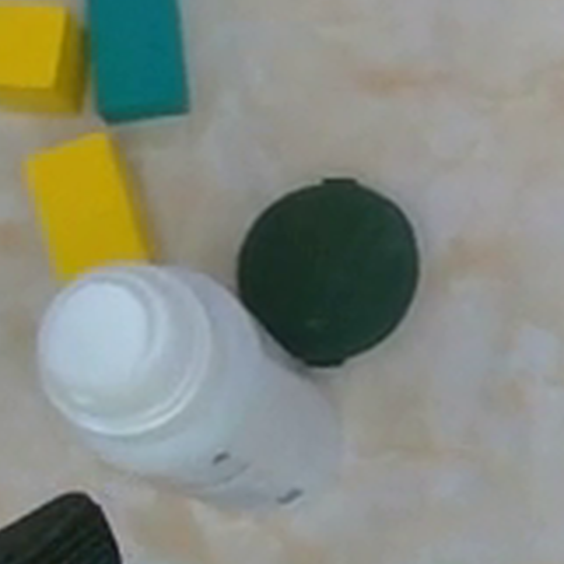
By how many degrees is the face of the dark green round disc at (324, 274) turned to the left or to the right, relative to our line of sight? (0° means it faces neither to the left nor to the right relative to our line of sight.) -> 10 deg left
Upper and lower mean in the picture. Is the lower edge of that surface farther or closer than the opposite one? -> closer
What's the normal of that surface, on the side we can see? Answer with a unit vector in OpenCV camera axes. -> (-0.20, -0.22, -0.95)
